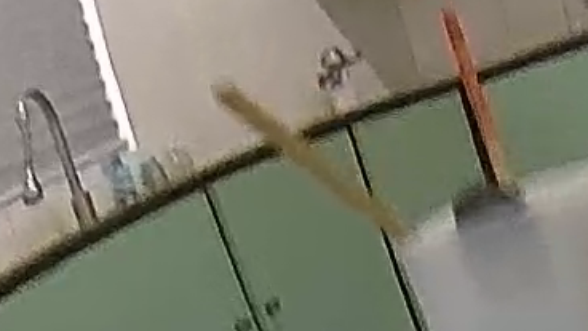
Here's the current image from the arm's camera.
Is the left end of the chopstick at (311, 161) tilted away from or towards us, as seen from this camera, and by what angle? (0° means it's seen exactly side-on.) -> towards us by 4 degrees
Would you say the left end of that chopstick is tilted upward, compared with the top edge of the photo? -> yes
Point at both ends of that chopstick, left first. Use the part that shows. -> (216, 86) and (407, 239)
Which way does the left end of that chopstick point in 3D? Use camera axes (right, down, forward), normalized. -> [-0.77, -0.64, -0.05]
